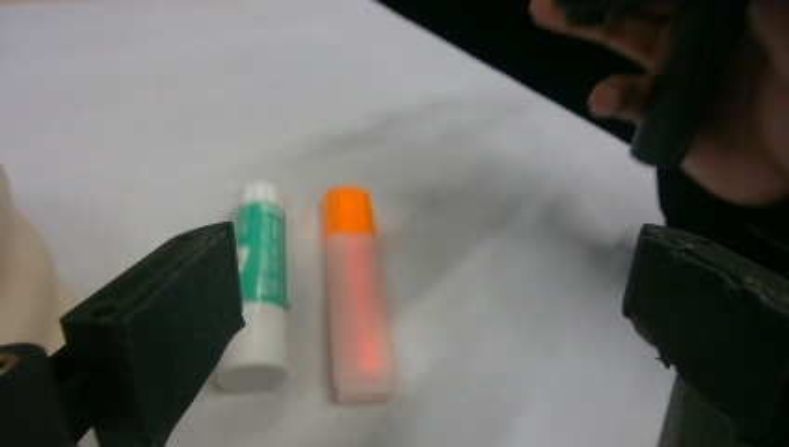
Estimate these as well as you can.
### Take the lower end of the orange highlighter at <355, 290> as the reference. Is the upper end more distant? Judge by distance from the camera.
Yes

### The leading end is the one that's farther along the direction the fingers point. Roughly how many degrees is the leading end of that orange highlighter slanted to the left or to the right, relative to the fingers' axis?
10 degrees to the left

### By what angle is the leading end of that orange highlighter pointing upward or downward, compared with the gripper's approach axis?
32 degrees upward

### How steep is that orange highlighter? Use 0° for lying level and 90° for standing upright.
1 degree

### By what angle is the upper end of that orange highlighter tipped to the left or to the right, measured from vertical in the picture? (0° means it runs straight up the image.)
5 degrees to the left

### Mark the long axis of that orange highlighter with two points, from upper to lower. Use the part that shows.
<345, 186> and <366, 402>

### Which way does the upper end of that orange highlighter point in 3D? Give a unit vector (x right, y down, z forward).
[-0.14, -0.75, 0.65]

